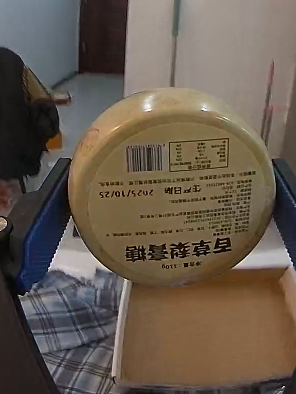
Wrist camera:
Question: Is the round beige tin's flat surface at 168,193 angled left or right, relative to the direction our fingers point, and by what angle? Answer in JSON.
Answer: {"direction": "right", "degrees": 6}

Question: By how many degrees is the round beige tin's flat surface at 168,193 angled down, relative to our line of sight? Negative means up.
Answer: 22

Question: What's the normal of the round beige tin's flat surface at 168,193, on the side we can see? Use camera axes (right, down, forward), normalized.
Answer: [0.04, 0.39, -0.92]

